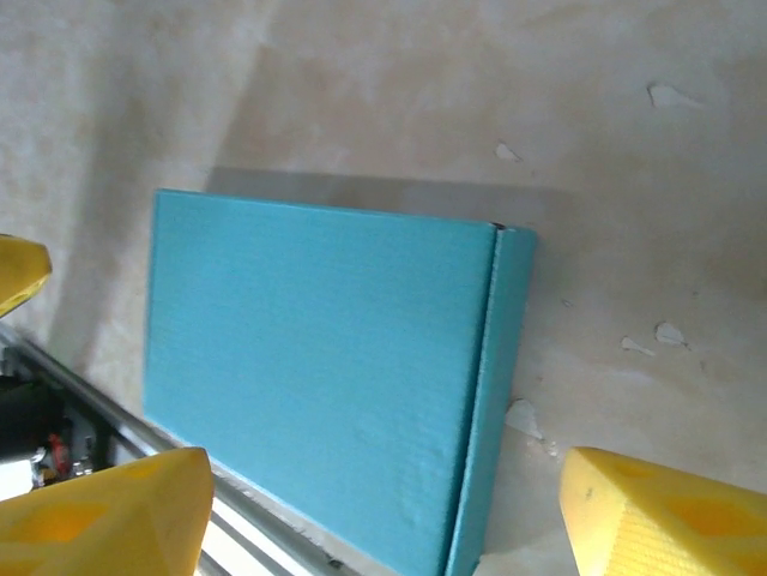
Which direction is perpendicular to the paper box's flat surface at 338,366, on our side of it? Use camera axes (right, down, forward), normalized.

x=-0.57, y=0.02, z=-0.82

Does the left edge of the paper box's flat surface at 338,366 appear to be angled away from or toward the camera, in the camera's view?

away

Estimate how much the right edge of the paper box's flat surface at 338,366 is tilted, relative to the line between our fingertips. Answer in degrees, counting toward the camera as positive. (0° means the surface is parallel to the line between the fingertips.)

35

